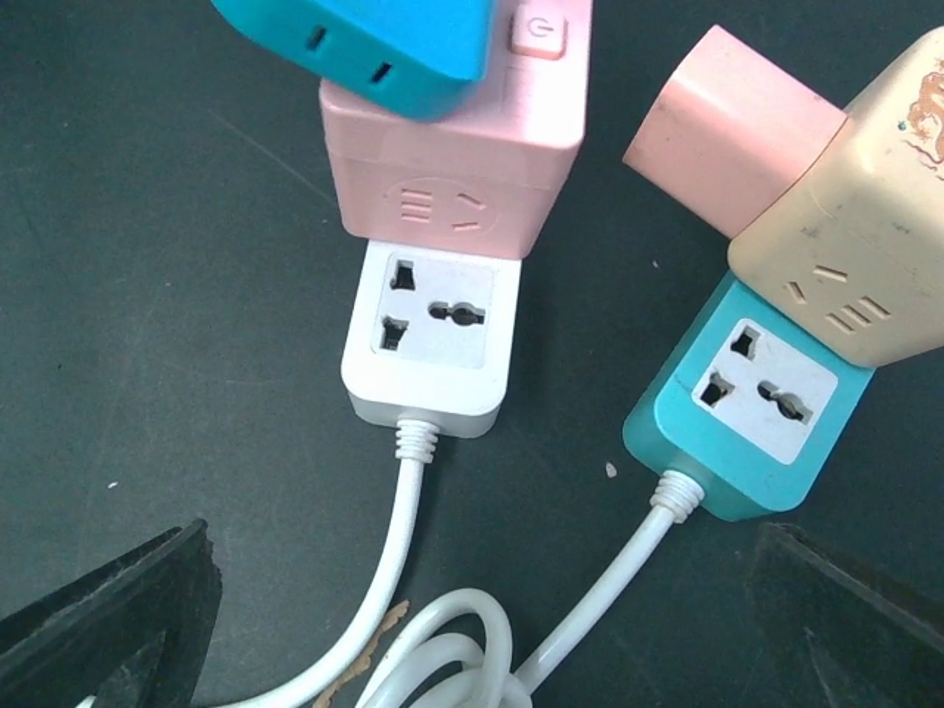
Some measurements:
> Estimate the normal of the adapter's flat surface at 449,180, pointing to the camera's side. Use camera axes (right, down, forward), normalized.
x=-0.14, y=0.93, z=-0.33
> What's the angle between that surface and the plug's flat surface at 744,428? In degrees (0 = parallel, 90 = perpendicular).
89°
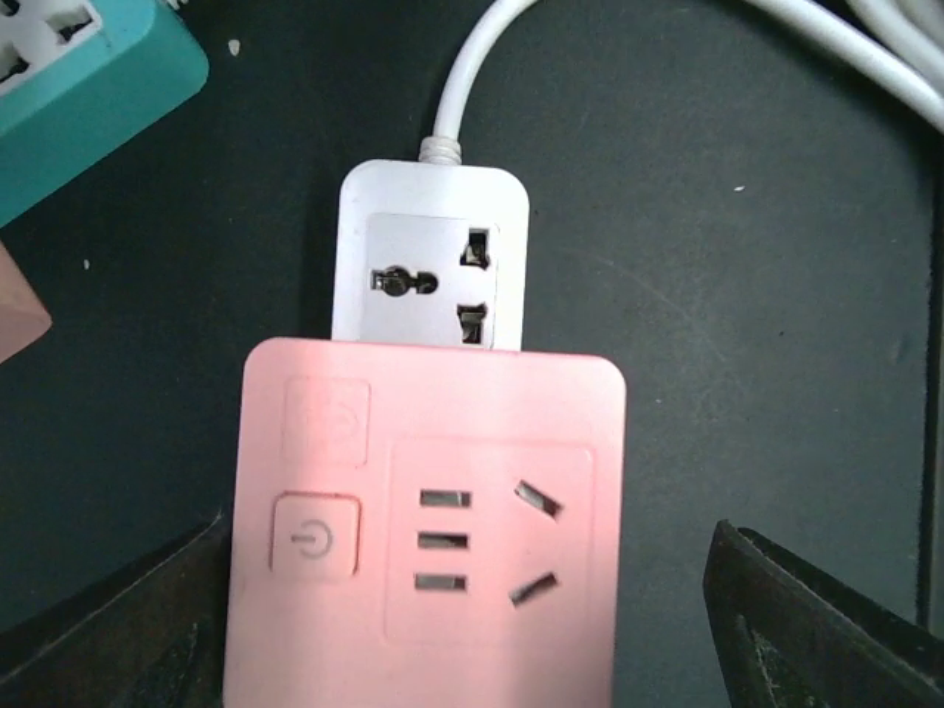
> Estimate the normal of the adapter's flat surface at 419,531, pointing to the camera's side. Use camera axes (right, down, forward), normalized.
x=0.05, y=-0.05, z=-1.00
